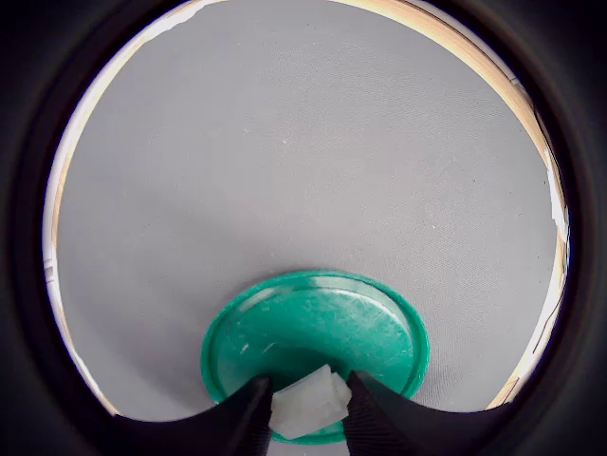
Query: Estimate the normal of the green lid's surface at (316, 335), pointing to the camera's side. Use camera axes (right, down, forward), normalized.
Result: x=0.02, y=0.01, z=-1.00
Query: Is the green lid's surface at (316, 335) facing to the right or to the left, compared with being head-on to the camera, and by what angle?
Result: 4 degrees right
